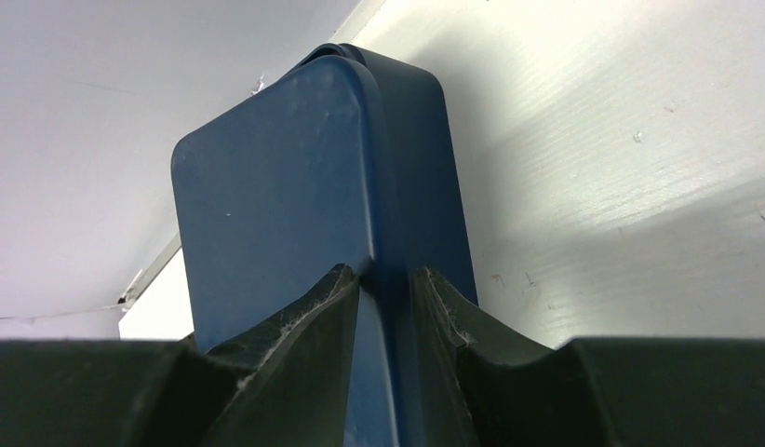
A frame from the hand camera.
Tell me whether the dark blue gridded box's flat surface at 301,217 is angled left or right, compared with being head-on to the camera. Left.
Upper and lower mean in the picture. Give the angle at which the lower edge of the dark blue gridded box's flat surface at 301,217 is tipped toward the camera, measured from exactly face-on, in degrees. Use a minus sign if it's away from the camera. -5
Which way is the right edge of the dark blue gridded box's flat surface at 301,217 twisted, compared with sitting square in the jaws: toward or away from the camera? Toward.
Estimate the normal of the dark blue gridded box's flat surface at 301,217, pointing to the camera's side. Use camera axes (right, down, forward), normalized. (-0.65, 0.07, -0.75)
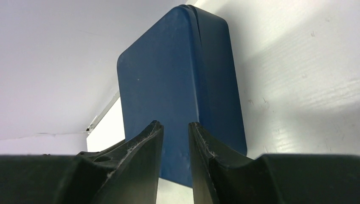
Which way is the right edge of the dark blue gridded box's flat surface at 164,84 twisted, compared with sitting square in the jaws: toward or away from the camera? Toward.
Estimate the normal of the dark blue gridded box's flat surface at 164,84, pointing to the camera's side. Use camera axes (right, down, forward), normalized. (-0.75, 0.02, -0.66)
